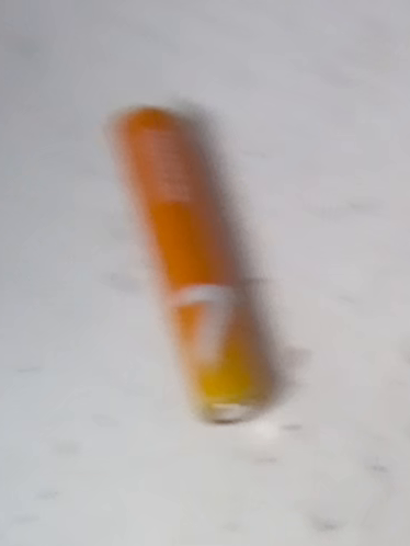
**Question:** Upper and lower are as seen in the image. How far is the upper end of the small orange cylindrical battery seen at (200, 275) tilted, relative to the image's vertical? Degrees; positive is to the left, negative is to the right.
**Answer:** 15

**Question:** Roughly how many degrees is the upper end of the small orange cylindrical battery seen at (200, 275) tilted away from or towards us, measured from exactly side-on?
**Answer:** 30° away.

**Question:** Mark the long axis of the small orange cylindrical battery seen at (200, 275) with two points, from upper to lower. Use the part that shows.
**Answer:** (153, 106) and (239, 419)

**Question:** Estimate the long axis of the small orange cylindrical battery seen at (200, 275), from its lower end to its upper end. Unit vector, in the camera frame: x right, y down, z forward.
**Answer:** (-0.19, -0.85, 0.49)

